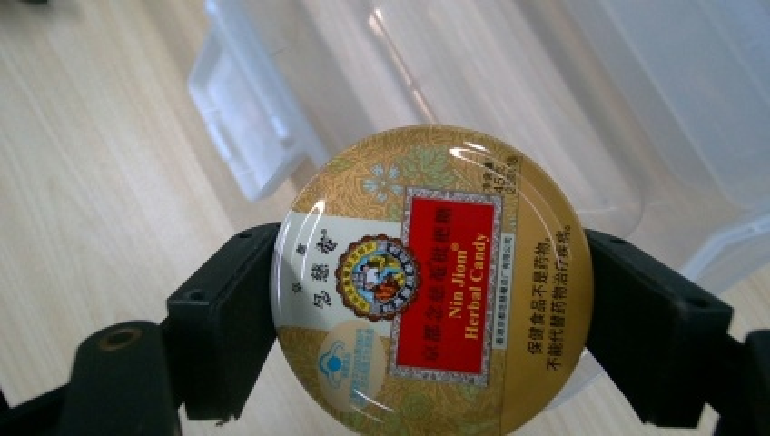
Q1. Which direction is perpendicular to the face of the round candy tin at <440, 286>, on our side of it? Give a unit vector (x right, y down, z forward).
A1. x=-0.05, y=-0.02, z=-1.00

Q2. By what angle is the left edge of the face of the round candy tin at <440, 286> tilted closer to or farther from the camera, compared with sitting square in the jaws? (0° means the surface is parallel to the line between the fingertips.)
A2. farther from the camera by 4°

